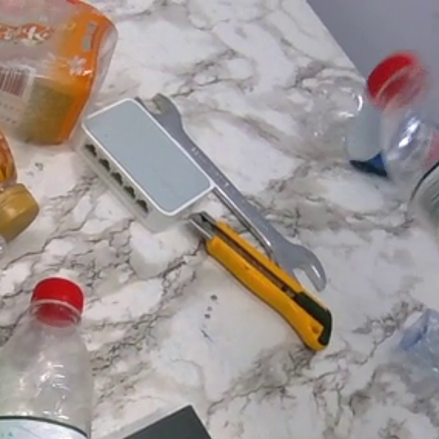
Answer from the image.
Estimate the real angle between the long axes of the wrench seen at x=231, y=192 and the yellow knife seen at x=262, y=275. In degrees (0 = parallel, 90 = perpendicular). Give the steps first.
Ends: lower x=318, y=292; upper x=142, y=92
Axis, upper to lower (right, down, forward): (0.65, 0.75, -0.14)
Other ends: right x=334, y=338; left x=192, y=215
Other axis, left to right: (0.76, 0.65, -0.01)
Result: 11 deg
